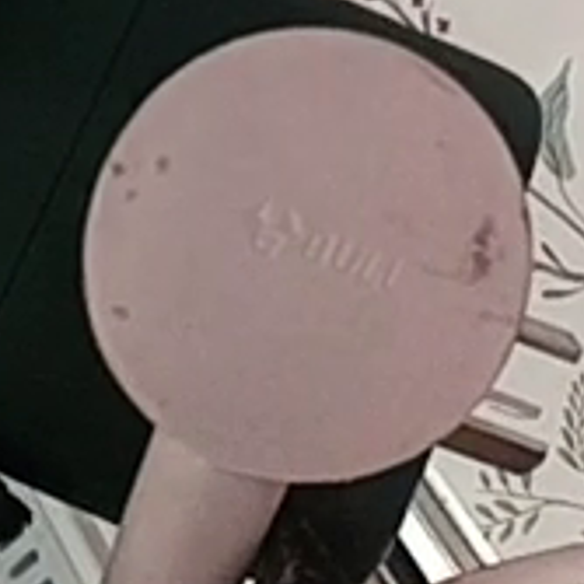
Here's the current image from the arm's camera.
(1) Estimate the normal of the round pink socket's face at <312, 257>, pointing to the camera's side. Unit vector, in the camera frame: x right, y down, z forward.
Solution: (0.13, -0.09, -0.99)
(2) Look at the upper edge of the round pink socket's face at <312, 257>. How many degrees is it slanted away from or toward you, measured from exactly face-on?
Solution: 7° away from me
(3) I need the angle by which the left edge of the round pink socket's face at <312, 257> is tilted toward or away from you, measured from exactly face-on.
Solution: 9° toward me
